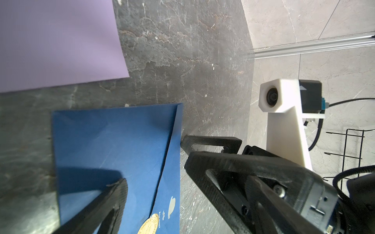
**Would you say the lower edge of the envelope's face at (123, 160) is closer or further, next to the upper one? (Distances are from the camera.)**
Further.

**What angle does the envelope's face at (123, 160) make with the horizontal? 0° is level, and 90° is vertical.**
0 degrees.

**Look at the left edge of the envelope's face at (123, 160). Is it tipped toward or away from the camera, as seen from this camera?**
Toward the camera.

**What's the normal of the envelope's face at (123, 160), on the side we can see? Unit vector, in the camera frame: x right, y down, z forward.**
x=0.83, y=0.10, z=-0.55

